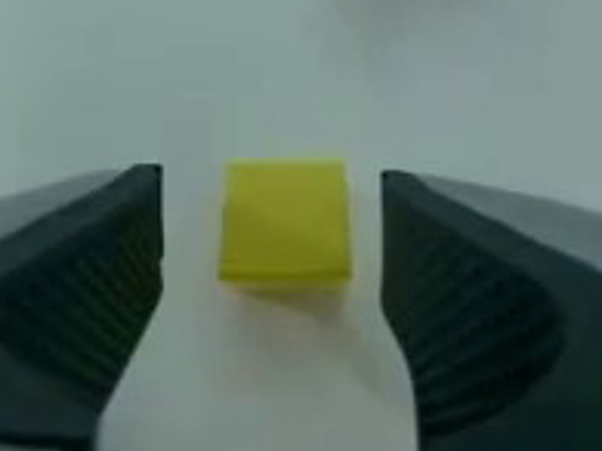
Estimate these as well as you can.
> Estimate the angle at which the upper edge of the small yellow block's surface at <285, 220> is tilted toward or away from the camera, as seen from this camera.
14 deg away.
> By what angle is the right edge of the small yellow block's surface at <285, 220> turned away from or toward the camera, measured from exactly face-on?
4 deg toward.
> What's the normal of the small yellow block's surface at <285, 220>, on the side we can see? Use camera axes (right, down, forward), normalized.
[-0.05, -0.23, -0.97]
